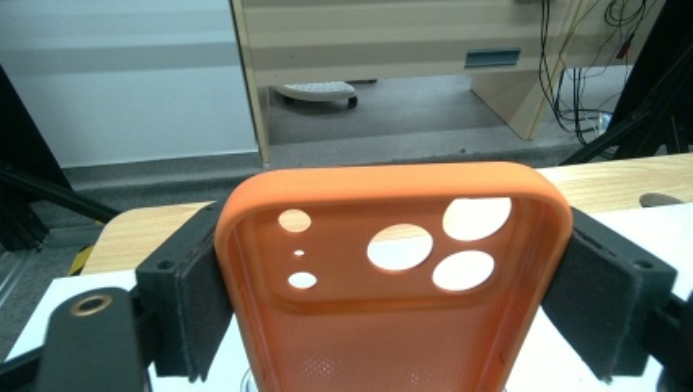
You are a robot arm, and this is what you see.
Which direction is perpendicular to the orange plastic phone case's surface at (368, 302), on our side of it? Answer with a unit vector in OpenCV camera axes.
[0.04, 0.48, -0.87]

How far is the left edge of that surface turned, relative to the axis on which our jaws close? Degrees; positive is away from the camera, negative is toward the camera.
-3

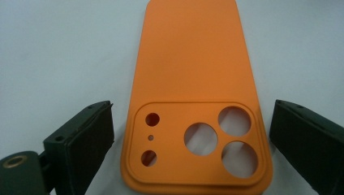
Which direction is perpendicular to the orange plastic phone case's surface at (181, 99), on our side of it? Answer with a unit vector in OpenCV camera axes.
[-0.05, -0.49, -0.87]

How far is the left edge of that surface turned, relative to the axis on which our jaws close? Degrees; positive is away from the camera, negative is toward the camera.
3

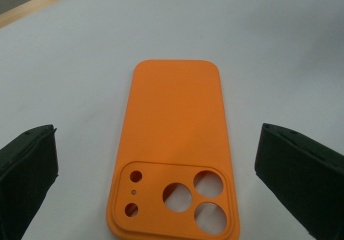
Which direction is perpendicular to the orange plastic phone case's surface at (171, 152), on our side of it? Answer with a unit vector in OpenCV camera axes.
[0.07, -0.60, -0.80]

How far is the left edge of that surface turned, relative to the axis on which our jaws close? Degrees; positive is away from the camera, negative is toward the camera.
4

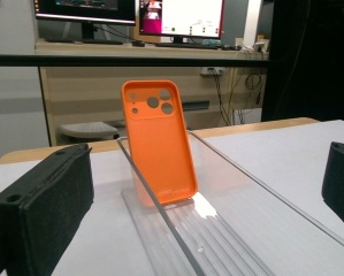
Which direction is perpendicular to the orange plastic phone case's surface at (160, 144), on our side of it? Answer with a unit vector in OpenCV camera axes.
[0.29, -0.25, -0.92]

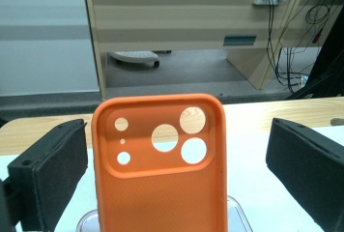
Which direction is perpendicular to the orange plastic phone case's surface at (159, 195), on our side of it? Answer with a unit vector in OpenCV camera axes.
[0.22, 0.06, -0.97]

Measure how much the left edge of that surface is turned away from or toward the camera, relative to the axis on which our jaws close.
toward by 8 degrees

